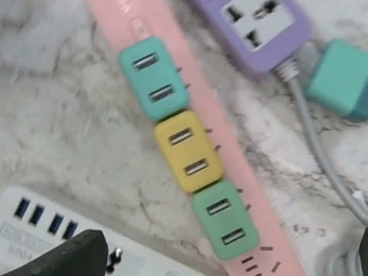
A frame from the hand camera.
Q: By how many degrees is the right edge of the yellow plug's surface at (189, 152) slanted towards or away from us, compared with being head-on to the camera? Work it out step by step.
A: Normal (right, down, forward): (-0.03, -0.02, -1.00)
Result: Towards us by 1°
